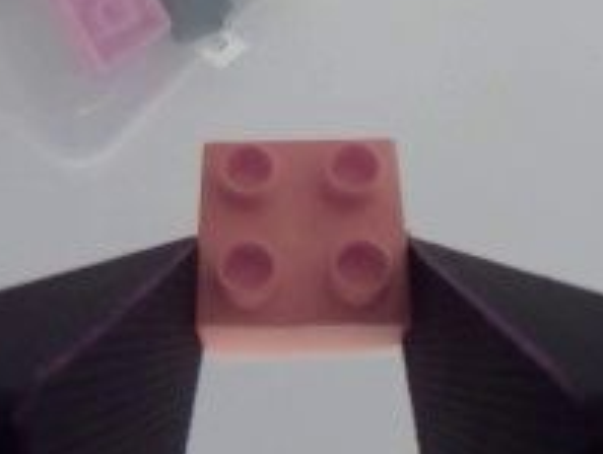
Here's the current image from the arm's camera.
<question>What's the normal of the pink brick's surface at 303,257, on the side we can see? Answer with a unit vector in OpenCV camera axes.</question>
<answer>(-0.03, -0.33, -0.94)</answer>
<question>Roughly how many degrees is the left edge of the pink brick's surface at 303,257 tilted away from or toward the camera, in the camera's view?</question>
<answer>2 degrees away</answer>
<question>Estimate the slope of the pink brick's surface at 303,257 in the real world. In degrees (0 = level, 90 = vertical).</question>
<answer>10 degrees</answer>
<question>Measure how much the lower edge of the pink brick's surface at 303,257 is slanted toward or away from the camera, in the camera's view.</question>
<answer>17 degrees toward</answer>
